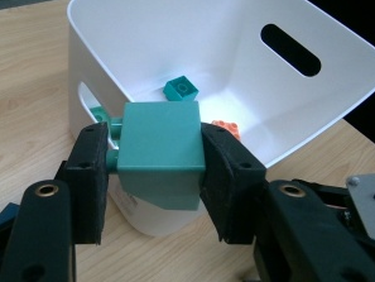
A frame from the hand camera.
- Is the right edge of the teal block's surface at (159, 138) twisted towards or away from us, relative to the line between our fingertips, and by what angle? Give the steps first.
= Normal (right, down, forward): [0.09, -0.58, -0.81]
Line between the fingertips: [0.98, 0.00, 0.22]
Result: 5° towards
